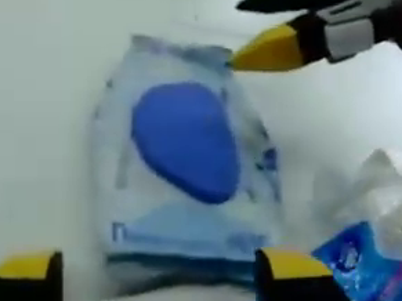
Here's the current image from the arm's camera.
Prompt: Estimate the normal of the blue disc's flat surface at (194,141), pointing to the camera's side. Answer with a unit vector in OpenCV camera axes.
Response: [0.39, -0.62, -0.68]

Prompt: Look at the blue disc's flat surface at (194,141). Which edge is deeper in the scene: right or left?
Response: the right edge

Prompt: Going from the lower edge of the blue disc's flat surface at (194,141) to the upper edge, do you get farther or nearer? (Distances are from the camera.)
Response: farther

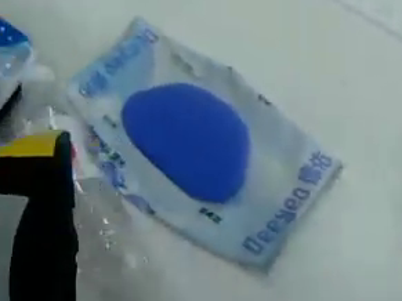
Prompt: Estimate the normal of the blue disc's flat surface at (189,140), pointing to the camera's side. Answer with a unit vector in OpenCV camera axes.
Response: [-0.09, -0.31, -0.95]

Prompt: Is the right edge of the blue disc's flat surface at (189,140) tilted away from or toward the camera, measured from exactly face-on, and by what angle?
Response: toward the camera by 7°

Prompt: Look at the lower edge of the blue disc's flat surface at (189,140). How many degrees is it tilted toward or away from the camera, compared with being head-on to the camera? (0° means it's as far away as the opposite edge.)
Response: toward the camera by 20°

